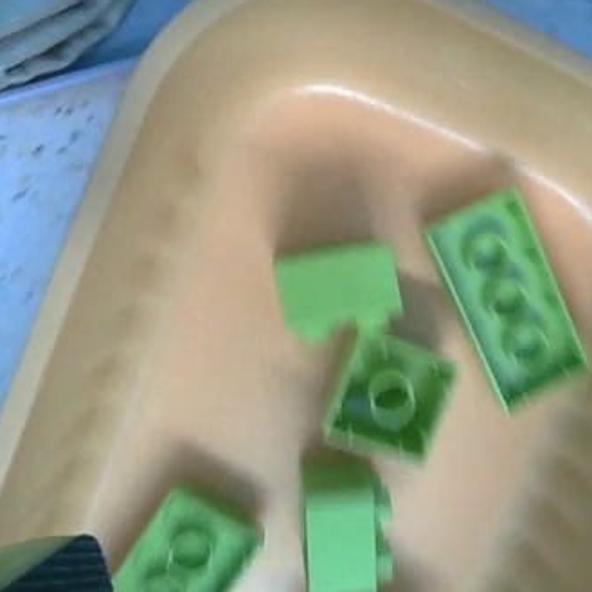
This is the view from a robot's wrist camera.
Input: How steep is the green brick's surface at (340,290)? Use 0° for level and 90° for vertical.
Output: 3 degrees
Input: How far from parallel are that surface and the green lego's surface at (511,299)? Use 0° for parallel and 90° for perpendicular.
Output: 4 degrees
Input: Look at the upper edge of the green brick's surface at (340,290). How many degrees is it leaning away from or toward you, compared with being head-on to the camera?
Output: 4 degrees toward
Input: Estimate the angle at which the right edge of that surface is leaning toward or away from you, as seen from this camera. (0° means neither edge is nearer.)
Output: 3 degrees away
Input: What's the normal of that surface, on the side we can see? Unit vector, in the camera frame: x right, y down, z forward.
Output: (-0.01, 0.07, -1.00)
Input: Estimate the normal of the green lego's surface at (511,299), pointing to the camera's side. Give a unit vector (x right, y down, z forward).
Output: (-0.01, 0.14, -0.99)
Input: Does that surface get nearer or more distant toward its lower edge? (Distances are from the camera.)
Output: more distant
